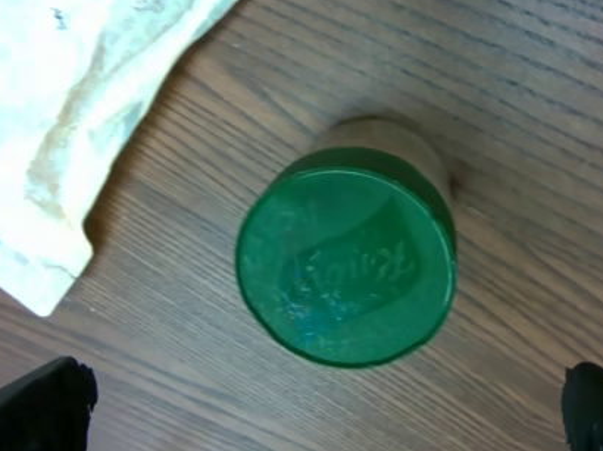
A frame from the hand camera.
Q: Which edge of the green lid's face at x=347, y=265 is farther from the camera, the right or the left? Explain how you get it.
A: Normal (right, down, forward): (-0.24, 0.34, -0.91)
Result: The left edge.
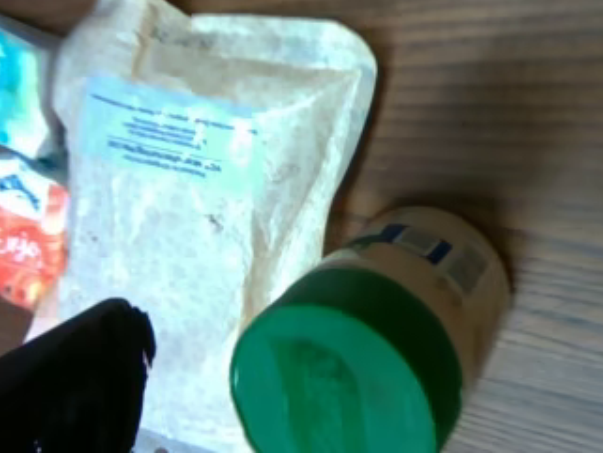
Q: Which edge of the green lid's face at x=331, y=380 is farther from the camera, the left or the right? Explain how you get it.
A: Normal (right, down, forward): (-0.53, 0.33, -0.78)
Result: The left edge.
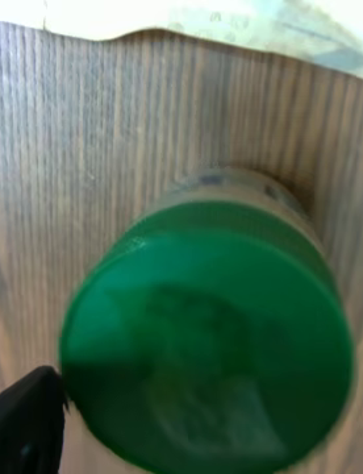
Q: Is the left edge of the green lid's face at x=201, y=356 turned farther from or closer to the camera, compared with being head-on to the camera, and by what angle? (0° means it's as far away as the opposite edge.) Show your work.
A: Normal (right, down, forward): (-0.10, 0.24, -0.96)
Result: Farther from the camera by 3 degrees.
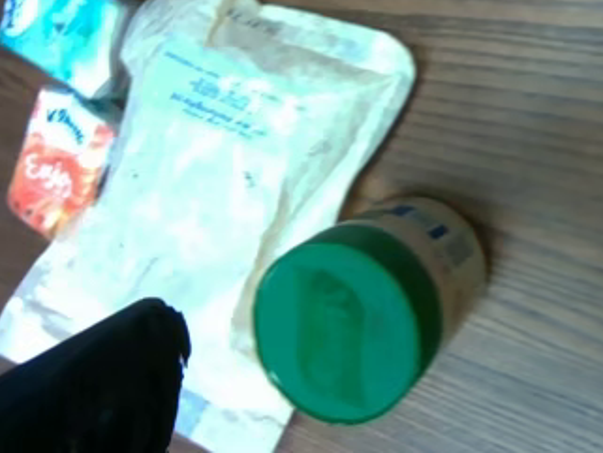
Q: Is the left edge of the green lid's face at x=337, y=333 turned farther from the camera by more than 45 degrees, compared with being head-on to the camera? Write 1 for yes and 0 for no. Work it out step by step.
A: Normal (right, down, forward): (-0.54, 0.21, -0.82)
Result: 0
